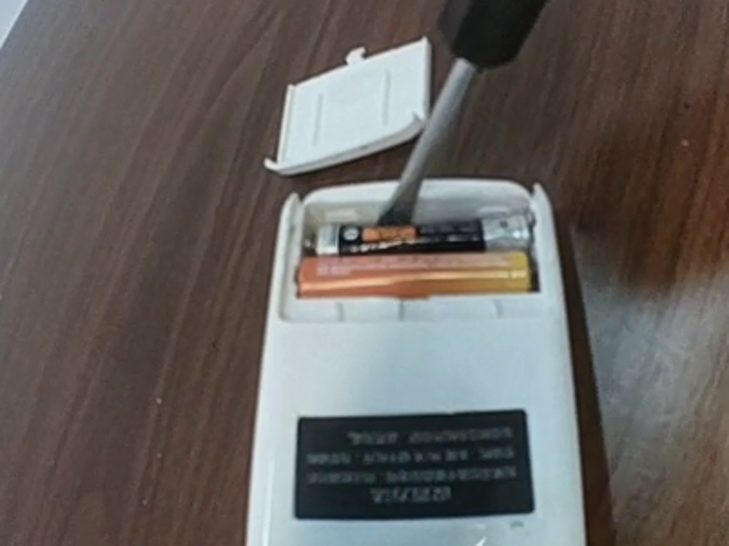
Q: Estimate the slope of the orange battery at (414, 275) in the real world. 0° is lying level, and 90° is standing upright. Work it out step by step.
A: Ends: left (297, 279); right (530, 271)
Axis, right to left (right, down, forward): [-1.00, 0.04, 0.06]
Up: [-0.55, -0.31, -0.77]
Result: 29 deg.
